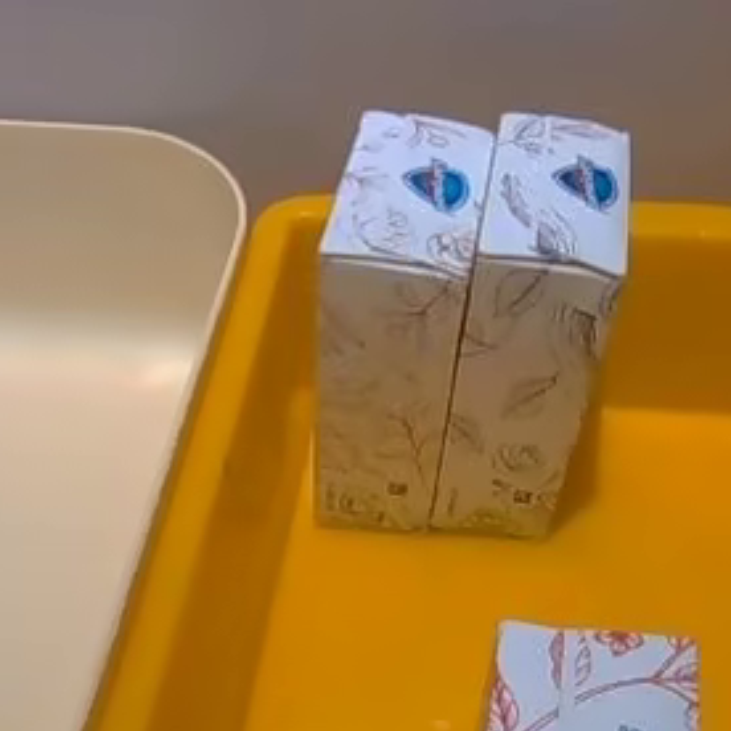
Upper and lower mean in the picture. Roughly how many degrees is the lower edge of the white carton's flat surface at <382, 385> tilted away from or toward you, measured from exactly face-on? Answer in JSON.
{"direction": "away", "degrees": 44}
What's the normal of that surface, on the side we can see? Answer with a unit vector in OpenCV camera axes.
[-0.13, 0.67, -0.73]
